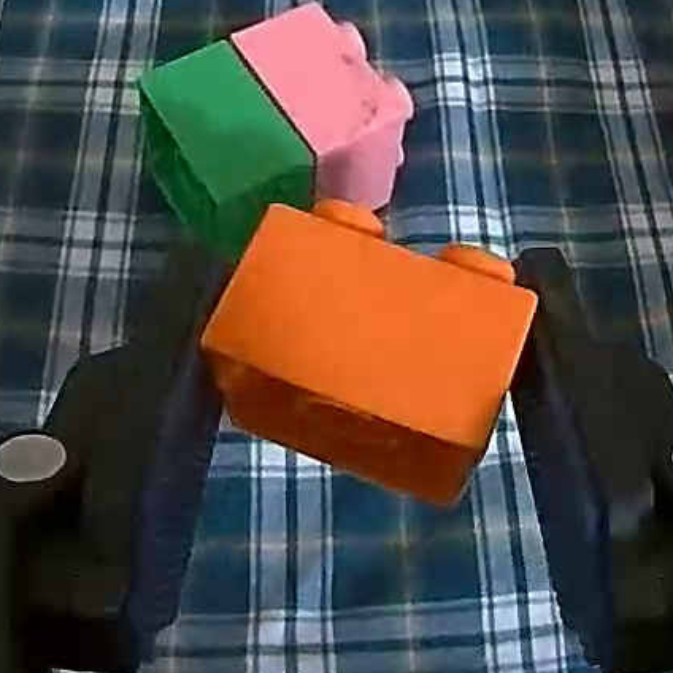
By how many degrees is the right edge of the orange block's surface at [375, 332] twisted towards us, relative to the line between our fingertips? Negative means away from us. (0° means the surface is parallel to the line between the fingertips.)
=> -4
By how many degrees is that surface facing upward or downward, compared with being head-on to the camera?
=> Up by 19 deg
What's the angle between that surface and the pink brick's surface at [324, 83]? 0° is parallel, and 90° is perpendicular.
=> 4 deg
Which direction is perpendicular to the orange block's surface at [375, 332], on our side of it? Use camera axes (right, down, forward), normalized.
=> (0.06, -0.33, -0.94)
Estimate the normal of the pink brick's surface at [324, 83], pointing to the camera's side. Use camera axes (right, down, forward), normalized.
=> (0.08, -0.39, -0.92)
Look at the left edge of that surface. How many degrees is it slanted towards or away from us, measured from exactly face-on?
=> Towards by 5 deg
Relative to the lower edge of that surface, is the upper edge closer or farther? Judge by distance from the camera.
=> Farther
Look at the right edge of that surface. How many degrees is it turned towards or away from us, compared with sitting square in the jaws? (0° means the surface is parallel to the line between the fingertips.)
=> Away by 5 deg
